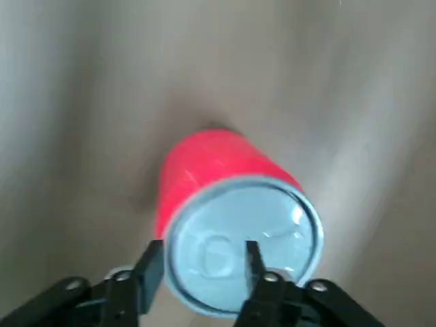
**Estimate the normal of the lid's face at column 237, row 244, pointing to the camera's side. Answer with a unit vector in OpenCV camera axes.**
(0.14, 0.23, -0.96)

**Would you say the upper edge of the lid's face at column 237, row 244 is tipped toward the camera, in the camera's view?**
yep

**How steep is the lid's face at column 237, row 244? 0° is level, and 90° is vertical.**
2 deg

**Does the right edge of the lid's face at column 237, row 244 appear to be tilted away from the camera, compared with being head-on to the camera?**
yep

